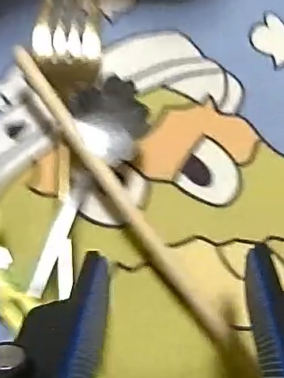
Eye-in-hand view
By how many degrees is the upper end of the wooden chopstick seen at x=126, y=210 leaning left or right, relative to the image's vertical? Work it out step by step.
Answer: Ends: upper x=14, y=49; lower x=246, y=365
Result: 36 degrees left
